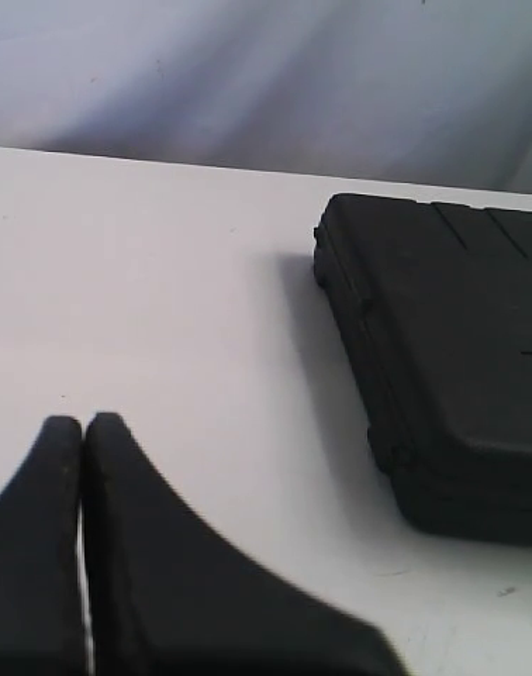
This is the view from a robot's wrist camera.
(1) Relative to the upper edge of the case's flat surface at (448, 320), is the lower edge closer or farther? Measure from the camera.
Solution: closer
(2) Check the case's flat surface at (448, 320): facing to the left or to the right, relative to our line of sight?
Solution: to the right
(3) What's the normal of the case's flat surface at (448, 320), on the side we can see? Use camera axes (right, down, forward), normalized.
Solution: x=0.21, y=-0.80, z=-0.56
